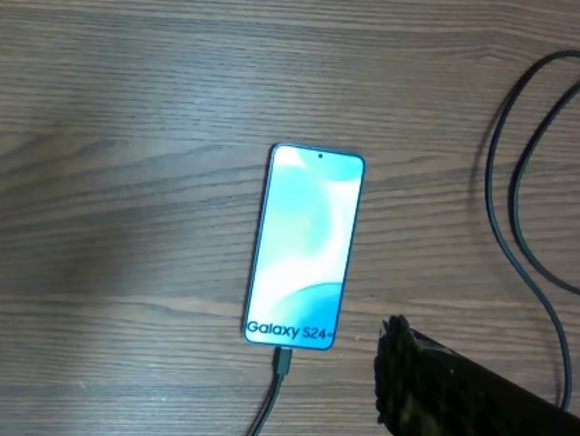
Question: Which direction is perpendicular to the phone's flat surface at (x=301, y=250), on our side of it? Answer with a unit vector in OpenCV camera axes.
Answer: [0.32, 0.15, -0.93]

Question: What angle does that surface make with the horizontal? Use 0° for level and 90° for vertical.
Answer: 1 deg

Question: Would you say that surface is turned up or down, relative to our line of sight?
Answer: down

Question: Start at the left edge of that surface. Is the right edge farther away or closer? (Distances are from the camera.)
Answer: farther away

